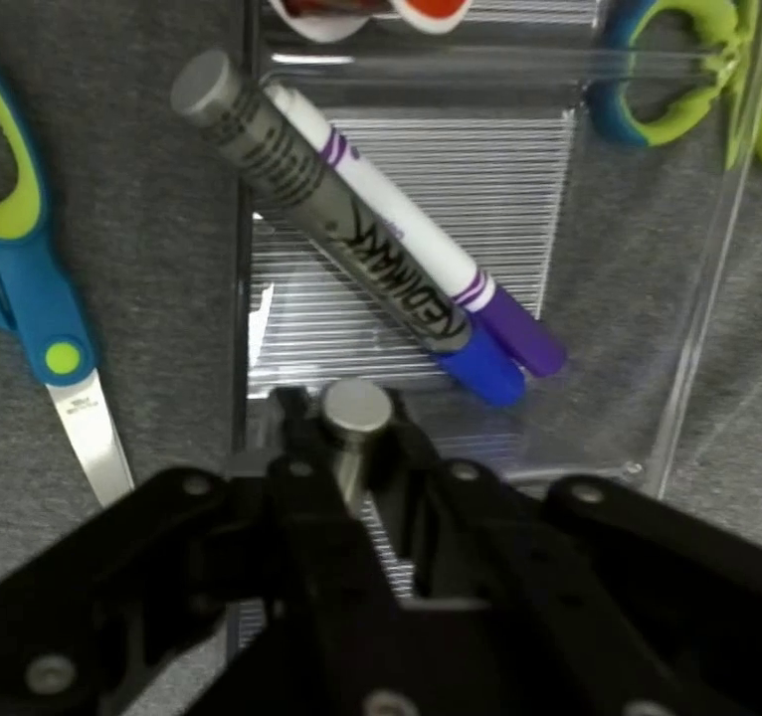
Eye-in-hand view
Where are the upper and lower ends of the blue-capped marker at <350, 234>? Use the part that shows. <186, 66> and <515, 402>
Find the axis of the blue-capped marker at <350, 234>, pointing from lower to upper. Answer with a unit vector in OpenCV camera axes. [-0.44, -0.38, -0.81]
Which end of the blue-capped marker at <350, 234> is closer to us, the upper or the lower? upper
